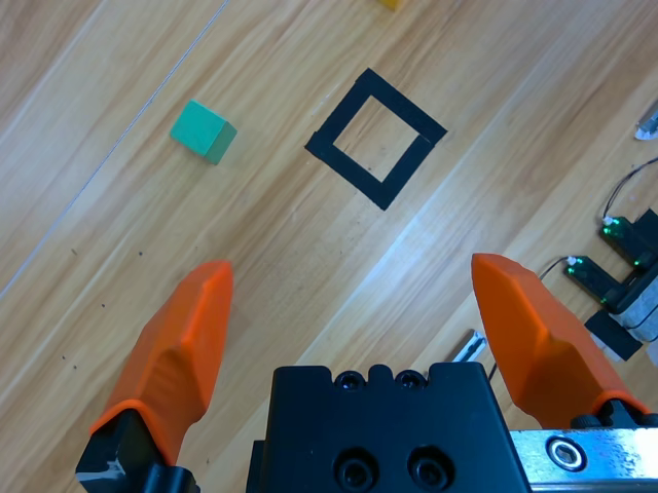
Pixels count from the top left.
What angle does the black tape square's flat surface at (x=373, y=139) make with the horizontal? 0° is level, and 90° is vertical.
0 degrees
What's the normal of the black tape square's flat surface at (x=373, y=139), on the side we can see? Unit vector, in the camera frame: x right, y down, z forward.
x=-0.03, y=0.01, z=-1.00
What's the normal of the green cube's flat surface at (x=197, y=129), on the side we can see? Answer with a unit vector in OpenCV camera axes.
x=-0.07, y=0.00, z=-1.00
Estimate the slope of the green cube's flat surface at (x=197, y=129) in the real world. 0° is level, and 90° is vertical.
3 degrees
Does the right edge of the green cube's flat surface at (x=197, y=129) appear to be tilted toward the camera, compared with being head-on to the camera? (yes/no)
yes
